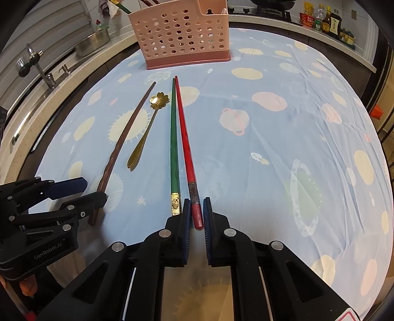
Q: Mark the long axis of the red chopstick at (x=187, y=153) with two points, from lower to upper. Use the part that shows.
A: (x=199, y=230) and (x=176, y=76)
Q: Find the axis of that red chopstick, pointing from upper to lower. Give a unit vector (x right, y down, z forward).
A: (0.16, 0.83, -0.53)
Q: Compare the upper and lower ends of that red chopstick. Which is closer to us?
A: lower
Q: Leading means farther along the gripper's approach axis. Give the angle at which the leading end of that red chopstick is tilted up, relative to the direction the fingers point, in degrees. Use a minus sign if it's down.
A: 45
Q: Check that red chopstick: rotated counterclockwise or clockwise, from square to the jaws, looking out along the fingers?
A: counterclockwise
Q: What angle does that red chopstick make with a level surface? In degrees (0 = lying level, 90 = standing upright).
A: 0 degrees
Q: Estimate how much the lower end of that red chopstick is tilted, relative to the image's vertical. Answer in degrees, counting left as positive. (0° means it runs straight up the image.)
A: -9
